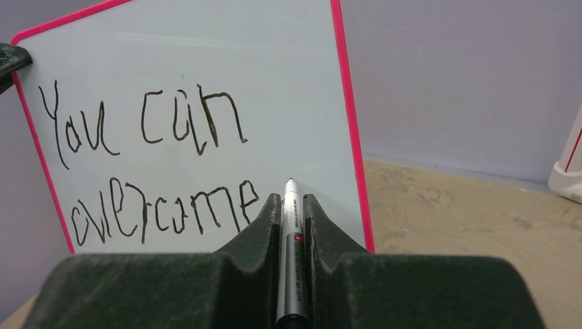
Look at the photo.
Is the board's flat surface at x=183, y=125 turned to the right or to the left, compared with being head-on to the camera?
to the left
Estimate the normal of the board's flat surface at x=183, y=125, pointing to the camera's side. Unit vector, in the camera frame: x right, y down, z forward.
x=-0.28, y=0.19, z=-0.94
